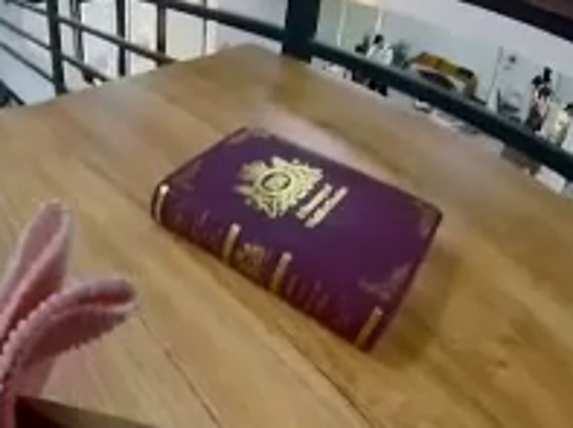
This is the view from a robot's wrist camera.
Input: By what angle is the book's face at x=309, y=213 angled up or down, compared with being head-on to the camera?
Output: 52° up
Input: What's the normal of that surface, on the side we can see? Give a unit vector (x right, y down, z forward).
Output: x=0.20, y=-0.76, z=-0.61
